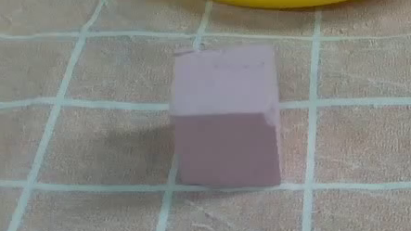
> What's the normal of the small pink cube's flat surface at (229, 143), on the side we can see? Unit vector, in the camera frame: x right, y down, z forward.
(-0.12, 0.69, -0.72)
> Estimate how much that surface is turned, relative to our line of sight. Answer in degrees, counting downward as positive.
45
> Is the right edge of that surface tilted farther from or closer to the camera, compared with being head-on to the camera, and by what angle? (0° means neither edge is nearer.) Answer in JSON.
{"direction": "closer", "degrees": 8}
